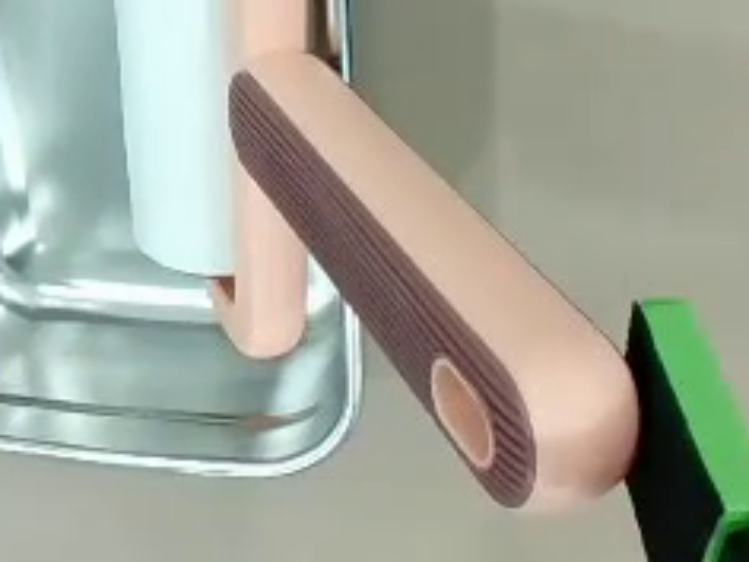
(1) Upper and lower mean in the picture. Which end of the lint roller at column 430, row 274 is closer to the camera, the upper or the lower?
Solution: Lower
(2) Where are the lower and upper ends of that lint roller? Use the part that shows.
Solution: column 618, row 483 and column 244, row 63
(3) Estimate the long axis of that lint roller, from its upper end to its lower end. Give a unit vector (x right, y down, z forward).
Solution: (0.38, 0.48, -0.79)
